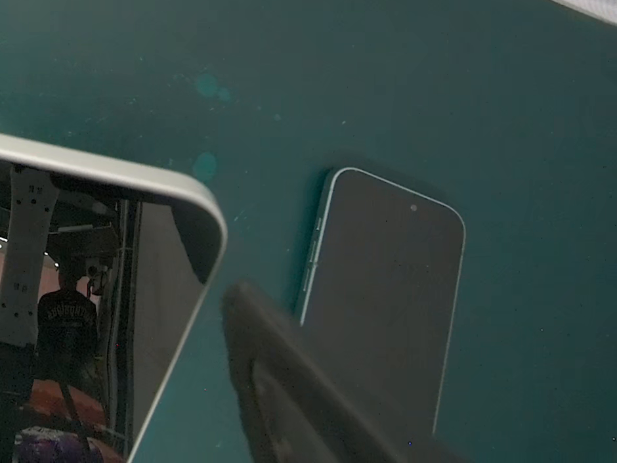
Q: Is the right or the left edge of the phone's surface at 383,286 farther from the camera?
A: The right edge
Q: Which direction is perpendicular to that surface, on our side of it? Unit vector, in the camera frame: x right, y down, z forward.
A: x=0.53, y=0.08, z=-0.85
